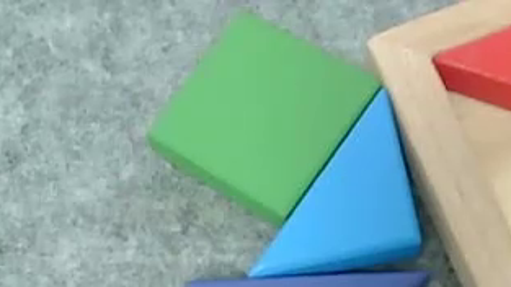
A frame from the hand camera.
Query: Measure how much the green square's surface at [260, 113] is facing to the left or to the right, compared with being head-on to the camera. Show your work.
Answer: Normal (right, down, forward): (-0.09, -0.51, -0.85)
Result: left by 6 degrees
